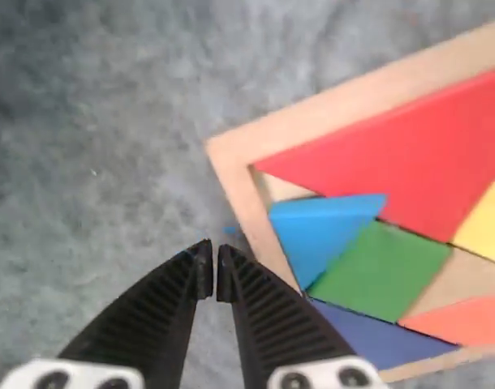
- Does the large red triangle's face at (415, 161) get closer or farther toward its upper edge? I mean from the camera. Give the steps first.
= Normal (right, down, forward): (0.00, 0.41, -0.91)
Result: Closer
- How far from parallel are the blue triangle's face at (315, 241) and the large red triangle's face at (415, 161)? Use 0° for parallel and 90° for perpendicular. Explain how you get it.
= Normal (right, down, forward): (-0.04, 0.51, -0.86)
Other normal: (0.00, 0.41, -0.91)
Result: 7 deg
